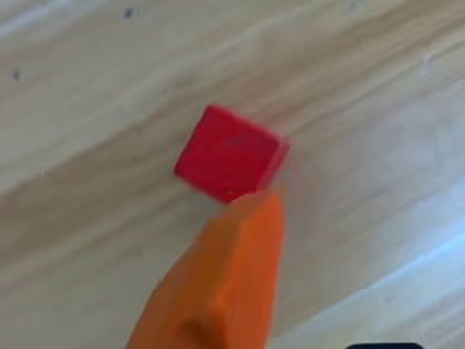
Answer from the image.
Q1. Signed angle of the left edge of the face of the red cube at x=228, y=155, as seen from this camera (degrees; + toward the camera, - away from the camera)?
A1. -12

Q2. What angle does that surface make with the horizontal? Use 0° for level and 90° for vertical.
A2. 3°

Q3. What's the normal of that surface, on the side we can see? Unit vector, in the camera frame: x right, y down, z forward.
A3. [-0.21, -0.02, -0.98]

